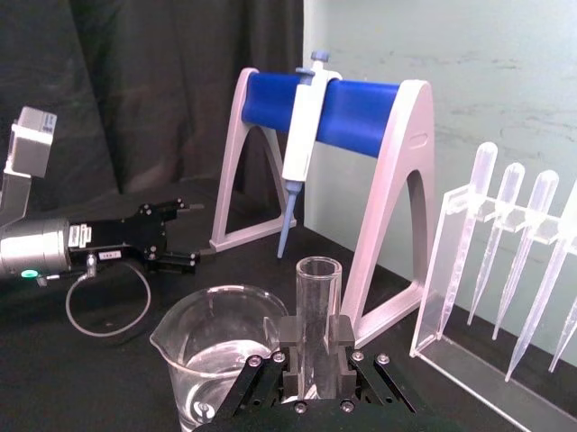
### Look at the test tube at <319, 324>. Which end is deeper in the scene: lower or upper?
Lower.

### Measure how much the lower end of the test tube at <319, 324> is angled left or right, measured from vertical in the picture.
0 degrees.

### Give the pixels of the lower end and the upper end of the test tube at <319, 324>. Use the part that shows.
<319, 398> and <319, 256>

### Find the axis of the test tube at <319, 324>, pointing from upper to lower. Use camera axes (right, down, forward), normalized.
(0.03, 0.97, 0.26)

